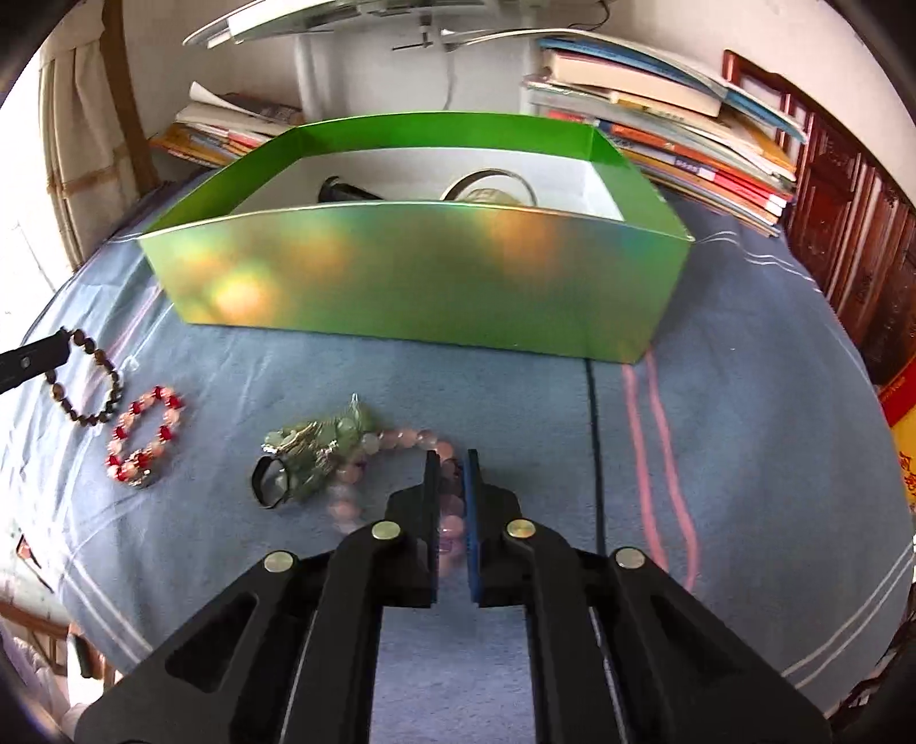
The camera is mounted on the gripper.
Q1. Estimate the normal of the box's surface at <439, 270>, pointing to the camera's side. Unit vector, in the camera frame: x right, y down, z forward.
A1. x=-0.14, y=0.79, z=-0.60

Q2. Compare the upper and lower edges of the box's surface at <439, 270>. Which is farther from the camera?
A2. lower

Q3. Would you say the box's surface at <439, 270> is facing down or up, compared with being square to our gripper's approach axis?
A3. down

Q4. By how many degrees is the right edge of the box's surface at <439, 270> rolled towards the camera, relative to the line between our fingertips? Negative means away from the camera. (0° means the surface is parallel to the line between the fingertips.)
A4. 8

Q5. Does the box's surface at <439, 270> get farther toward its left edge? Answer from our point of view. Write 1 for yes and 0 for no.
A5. 1

